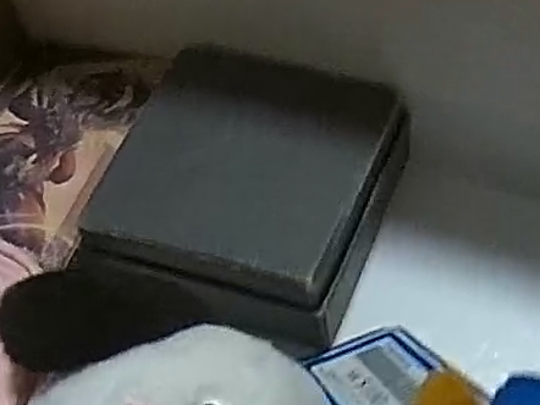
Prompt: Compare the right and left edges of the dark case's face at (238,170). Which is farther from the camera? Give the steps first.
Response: Normal (right, down, forward): [-0.12, -0.58, -0.81]
Result: The left edge

